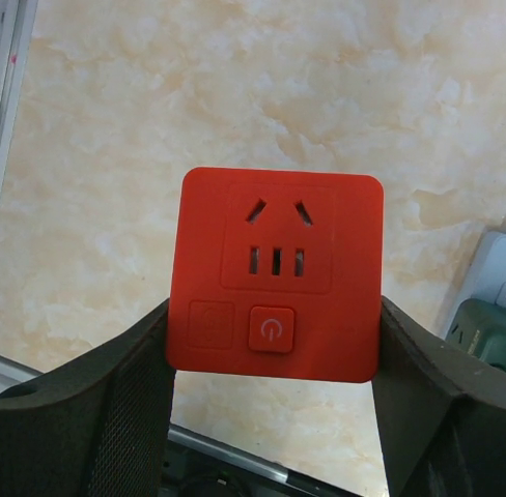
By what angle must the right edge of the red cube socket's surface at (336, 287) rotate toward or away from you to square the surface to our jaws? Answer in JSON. {"turn": "away", "degrees": 2}
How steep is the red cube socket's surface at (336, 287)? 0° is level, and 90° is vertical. 23 deg
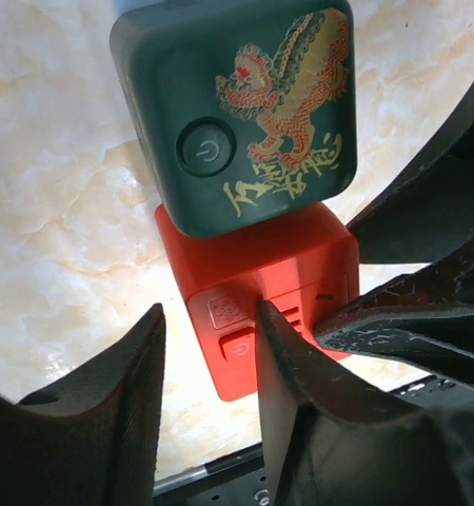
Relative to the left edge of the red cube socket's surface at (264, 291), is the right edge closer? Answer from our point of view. No
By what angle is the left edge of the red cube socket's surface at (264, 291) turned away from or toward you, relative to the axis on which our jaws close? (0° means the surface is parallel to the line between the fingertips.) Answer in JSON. {"direction": "toward", "degrees": 14}
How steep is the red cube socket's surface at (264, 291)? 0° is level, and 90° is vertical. 4 deg
